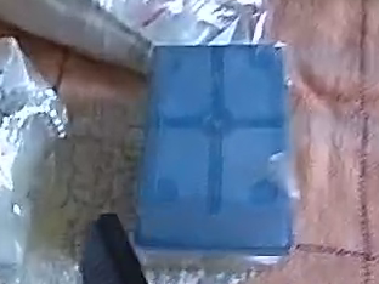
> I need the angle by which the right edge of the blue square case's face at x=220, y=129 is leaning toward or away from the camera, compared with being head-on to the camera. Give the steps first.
Normal (right, down, forward): x=0.00, y=-0.55, z=-0.84
Result: away from the camera by 2 deg
